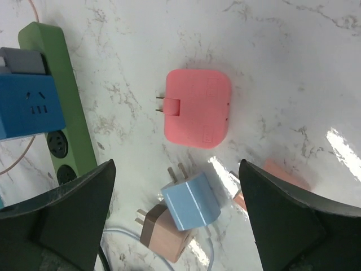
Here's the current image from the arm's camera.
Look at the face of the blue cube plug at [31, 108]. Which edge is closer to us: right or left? The left edge
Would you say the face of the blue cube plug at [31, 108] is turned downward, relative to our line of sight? No
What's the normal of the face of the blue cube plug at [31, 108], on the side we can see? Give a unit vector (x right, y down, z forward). (0.87, -0.12, -0.47)
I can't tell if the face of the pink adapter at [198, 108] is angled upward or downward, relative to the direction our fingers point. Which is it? Upward
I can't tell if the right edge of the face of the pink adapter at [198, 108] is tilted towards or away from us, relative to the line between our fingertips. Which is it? Towards us
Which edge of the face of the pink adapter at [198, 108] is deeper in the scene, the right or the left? The left edge
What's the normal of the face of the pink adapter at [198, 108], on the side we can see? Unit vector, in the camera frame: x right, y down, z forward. (-0.43, 0.19, -0.88)
